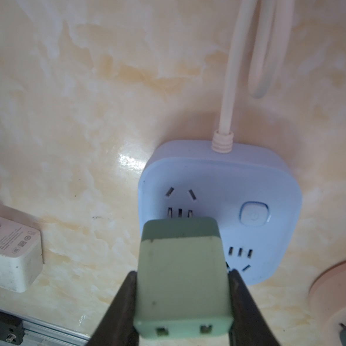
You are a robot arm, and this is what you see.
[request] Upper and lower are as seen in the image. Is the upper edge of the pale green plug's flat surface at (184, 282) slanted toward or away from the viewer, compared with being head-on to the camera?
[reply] Away
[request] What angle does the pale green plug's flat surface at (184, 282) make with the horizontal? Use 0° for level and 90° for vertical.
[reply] 76°
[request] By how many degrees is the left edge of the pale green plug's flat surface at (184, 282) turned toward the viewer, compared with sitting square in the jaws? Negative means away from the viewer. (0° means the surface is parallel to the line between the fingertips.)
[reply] -1
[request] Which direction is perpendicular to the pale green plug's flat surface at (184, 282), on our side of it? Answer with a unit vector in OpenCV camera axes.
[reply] [-0.04, -0.71, -0.70]
